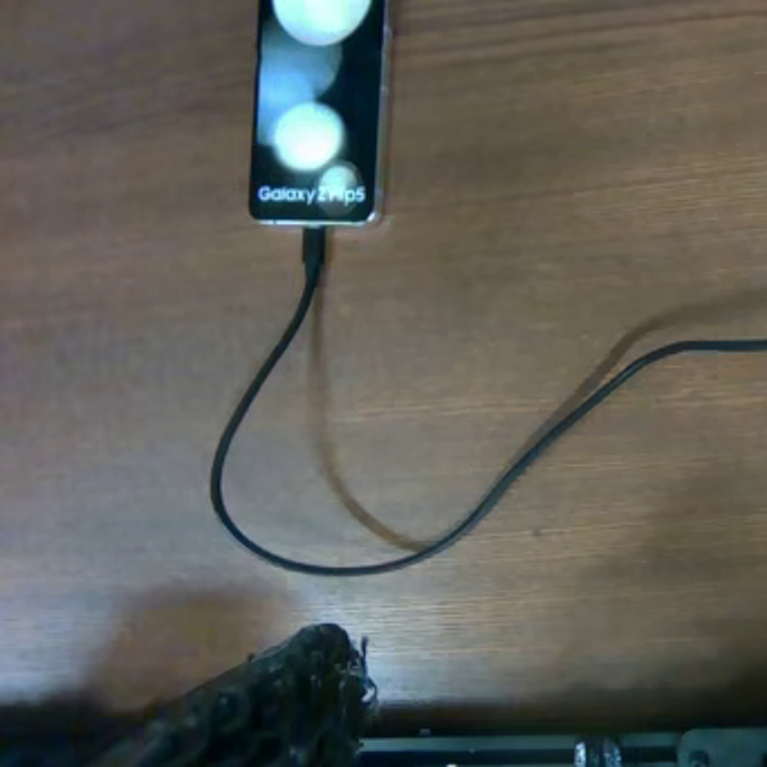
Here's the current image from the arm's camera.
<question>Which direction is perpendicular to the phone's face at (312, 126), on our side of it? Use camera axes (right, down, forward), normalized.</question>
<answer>[-0.54, -0.05, -0.84]</answer>
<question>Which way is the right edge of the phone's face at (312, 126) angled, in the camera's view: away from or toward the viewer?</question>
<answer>toward</answer>
